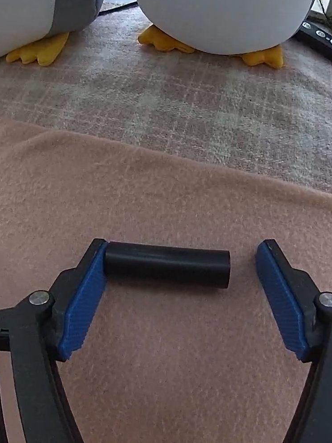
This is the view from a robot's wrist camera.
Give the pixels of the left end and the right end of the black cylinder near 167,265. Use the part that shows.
104,258 and 230,268
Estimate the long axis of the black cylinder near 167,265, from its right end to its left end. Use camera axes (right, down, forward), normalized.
(-0.99, -0.07, 0.10)
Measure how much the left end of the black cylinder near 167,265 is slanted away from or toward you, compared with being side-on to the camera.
5 degrees away
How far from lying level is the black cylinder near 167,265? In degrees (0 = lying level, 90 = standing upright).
1 degree
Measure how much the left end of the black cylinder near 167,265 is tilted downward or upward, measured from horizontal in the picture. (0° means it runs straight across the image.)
4 degrees up
